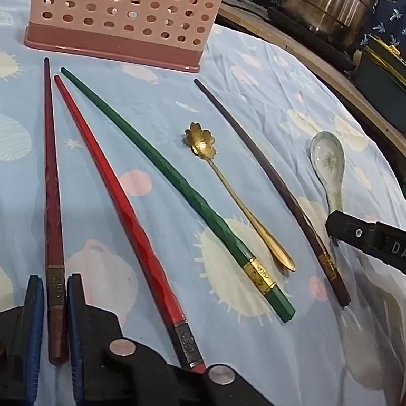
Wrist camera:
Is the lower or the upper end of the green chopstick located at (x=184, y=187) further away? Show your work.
Ends: upper (x=61, y=68); lower (x=290, y=319)
Axis, lower to upper (right, down, forward): (-0.66, -0.70, 0.27)
Result: upper
